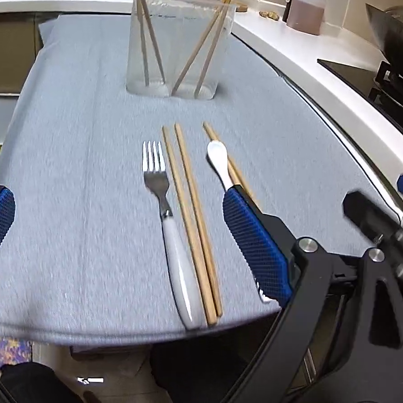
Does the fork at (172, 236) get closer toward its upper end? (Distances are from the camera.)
No

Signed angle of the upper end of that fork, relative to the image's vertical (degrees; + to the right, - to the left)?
-15

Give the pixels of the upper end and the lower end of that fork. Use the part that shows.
(146, 141) and (195, 329)

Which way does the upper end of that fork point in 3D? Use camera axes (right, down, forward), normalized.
(-0.30, -0.74, 0.60)

